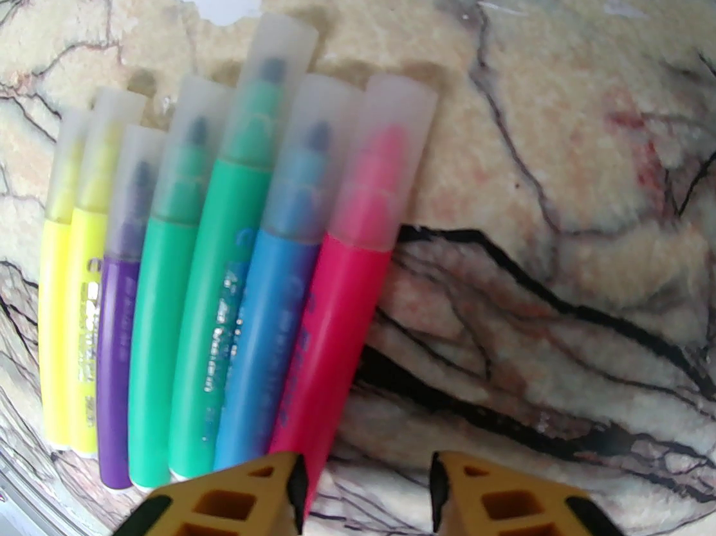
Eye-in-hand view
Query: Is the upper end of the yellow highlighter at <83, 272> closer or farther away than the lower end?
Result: closer
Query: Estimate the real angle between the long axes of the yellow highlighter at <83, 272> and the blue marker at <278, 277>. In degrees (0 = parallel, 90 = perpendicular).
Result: 4 degrees
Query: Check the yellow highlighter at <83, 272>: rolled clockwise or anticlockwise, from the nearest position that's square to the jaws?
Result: clockwise
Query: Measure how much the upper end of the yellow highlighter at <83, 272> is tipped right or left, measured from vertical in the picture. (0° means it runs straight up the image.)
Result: 4 degrees right
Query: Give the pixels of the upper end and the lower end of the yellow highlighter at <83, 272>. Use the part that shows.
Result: <116, 88> and <88, 456>
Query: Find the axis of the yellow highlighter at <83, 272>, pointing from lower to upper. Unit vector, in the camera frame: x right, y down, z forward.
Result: x=0.25, y=-0.95, z=-0.20
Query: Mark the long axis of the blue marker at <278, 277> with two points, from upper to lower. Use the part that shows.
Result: <333, 78> and <236, 474>
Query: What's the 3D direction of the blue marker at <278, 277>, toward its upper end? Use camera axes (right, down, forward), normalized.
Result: x=0.26, y=-0.96, z=-0.13
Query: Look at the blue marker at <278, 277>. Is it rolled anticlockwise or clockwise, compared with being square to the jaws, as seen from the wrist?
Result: clockwise
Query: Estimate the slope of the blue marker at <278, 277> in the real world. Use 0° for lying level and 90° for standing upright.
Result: 6 degrees
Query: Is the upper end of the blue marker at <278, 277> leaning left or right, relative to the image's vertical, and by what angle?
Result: 14 degrees right
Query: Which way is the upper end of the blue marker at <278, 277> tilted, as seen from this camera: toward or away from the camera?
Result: toward the camera
